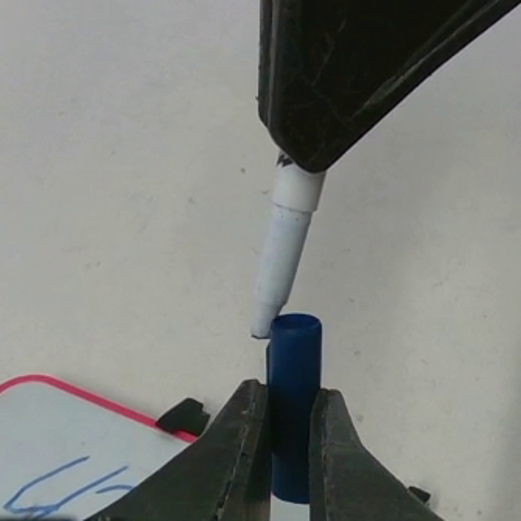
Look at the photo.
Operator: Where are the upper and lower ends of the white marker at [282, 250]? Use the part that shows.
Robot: [304, 160] and [260, 338]
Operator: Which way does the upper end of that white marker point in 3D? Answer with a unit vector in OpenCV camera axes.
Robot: [0.20, -0.86, -0.46]
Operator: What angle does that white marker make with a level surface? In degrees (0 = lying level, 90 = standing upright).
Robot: 48°
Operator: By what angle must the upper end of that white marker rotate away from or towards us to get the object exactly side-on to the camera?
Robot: turn it away from us by 27°
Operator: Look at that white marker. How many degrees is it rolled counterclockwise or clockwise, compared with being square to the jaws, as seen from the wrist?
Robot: CW by 15°
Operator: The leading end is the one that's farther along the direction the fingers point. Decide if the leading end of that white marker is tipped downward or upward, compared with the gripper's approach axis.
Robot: up
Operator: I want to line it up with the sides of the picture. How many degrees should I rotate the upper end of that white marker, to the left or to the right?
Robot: turn it left by 14°
